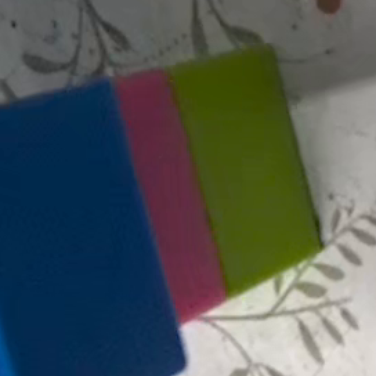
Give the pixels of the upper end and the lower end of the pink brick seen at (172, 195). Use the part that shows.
(139, 72) and (205, 317)
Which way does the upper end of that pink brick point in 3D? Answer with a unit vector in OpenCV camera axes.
[-0.26, -0.96, -0.14]
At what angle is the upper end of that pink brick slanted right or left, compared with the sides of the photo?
Left by 15 degrees
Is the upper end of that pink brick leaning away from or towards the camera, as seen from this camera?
Towards
